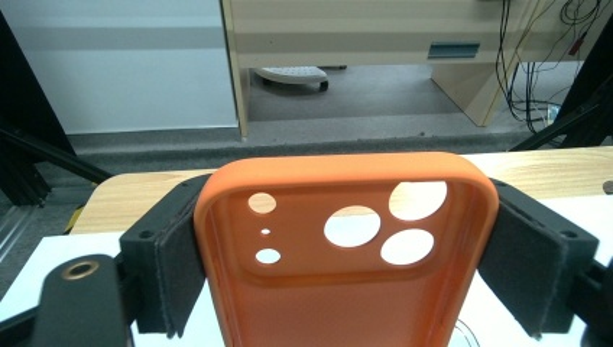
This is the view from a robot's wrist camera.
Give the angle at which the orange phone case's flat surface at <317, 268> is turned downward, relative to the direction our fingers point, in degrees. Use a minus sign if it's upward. 10
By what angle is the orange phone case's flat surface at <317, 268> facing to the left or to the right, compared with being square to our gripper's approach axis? To the right by 3 degrees
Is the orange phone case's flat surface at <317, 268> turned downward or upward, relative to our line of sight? Downward
